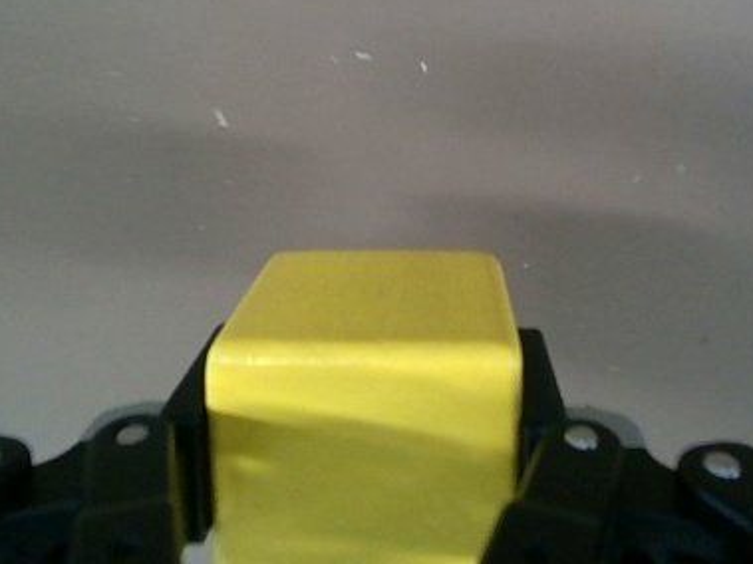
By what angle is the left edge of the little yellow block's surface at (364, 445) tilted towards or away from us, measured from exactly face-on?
away by 2°
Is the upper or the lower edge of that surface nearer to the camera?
upper
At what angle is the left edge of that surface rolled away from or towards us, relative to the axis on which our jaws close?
towards by 2°
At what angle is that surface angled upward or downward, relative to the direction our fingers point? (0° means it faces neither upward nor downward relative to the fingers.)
up by 1°
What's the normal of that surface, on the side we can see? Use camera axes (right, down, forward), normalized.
x=-0.03, y=0.34, z=-0.94
